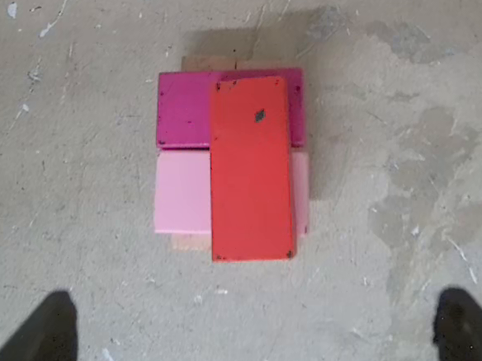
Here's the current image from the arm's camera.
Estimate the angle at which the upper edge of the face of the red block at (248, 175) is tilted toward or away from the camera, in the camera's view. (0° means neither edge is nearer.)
0°
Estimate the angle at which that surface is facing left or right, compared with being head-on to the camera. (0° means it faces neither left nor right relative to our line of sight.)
10° left
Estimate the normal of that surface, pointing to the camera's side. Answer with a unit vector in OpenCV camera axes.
[-0.18, 0.01, -0.98]
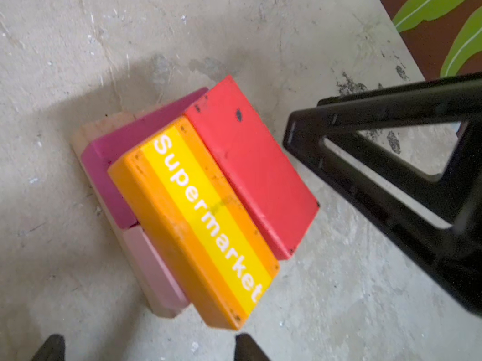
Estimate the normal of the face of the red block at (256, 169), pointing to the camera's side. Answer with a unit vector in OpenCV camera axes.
[0.66, -0.27, -0.70]
